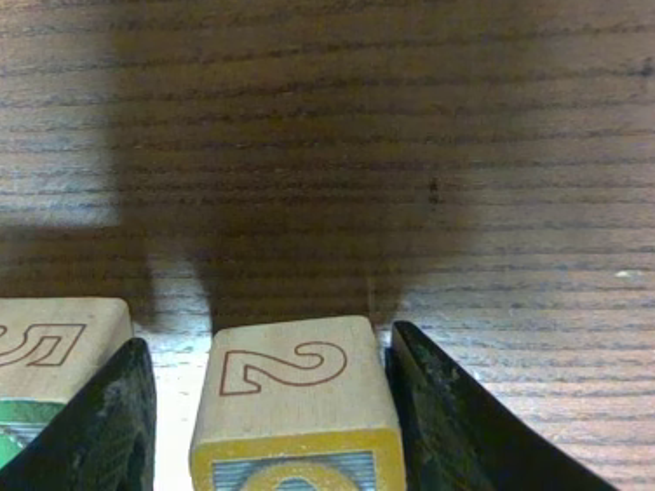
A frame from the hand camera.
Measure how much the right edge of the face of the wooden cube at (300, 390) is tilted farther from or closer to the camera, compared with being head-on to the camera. 4° closer
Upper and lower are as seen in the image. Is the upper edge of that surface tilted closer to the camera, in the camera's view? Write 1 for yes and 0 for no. 0
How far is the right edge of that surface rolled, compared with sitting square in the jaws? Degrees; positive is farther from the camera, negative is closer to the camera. -5
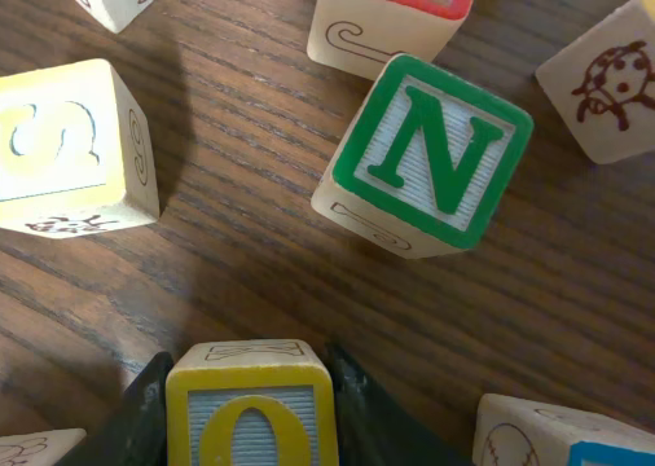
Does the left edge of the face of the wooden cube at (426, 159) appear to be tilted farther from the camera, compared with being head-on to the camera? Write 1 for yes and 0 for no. 0
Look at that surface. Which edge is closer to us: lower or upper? Lower
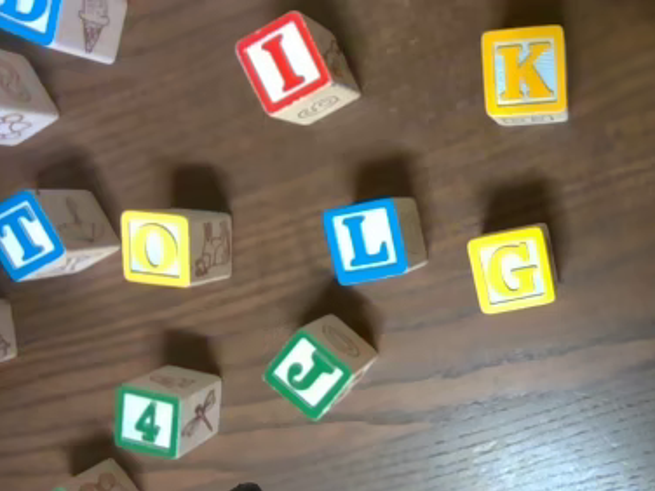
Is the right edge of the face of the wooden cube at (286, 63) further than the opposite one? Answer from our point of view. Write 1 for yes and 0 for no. 0
